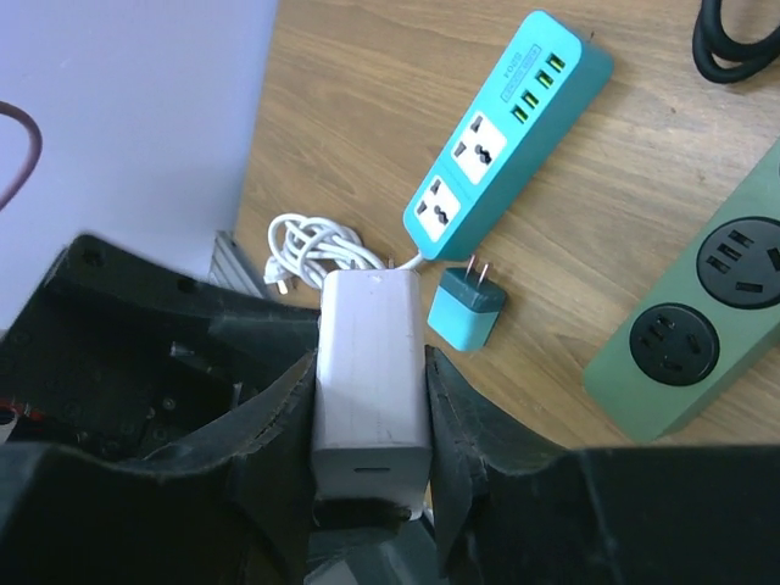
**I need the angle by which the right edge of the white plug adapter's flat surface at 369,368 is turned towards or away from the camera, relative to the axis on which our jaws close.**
0°

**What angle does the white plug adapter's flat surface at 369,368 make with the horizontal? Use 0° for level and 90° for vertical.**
63°

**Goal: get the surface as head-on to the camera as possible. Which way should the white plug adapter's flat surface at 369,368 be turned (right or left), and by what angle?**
turn it 3° right

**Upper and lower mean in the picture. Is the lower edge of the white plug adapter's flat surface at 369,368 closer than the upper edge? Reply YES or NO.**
YES

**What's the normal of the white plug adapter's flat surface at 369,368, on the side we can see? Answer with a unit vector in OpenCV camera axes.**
x=-0.01, y=-0.66, z=-0.75

